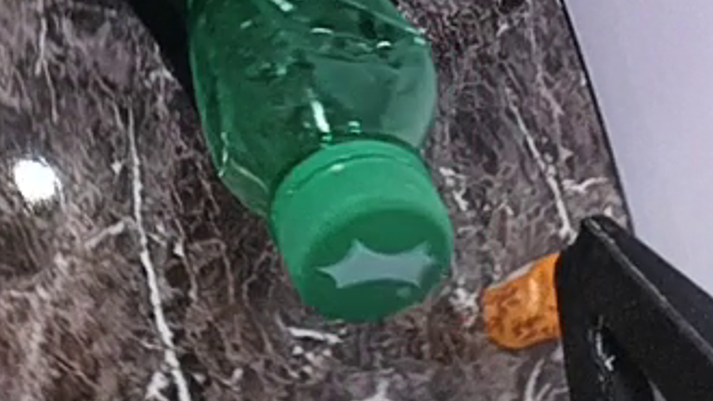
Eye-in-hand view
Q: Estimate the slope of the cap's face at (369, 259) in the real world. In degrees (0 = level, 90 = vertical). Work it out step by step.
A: Normal (right, down, forward): [0.26, 0.54, -0.80]
Up: [0.53, -0.34, -0.78]
Result: 54°
